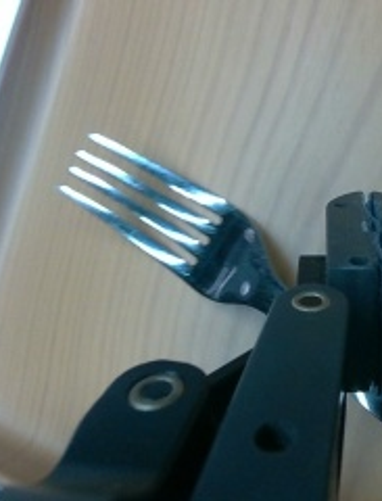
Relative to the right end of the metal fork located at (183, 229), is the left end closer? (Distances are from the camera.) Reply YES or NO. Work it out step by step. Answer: Ends: left (76, 151); right (277, 298)
Axis, right to left (right, down, forward): [-0.66, -0.52, 0.54]
Result: NO
